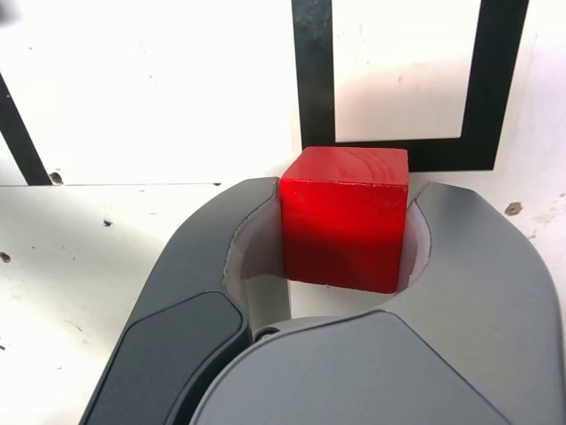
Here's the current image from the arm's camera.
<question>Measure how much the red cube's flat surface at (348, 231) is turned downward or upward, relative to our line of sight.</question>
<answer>downward by 25°</answer>
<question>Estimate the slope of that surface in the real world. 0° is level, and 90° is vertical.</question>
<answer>10°</answer>
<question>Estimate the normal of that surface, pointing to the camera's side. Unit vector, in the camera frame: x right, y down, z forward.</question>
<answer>x=-0.28, y=0.37, z=-0.88</answer>
